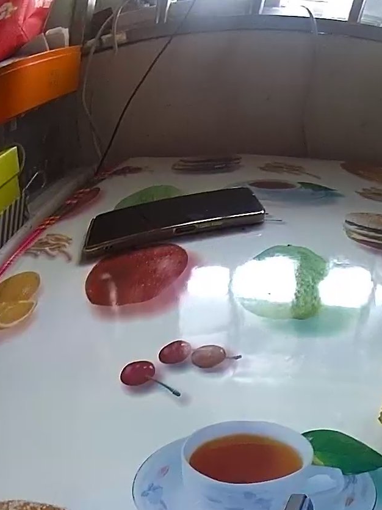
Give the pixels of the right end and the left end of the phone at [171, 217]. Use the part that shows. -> [264, 201] and [81, 242]
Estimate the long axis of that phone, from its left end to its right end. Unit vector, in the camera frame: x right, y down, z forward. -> (0.98, -0.18, 0.08)
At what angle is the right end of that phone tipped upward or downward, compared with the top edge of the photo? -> upward by 12°
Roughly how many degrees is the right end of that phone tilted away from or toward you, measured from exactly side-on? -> away from me by 3°
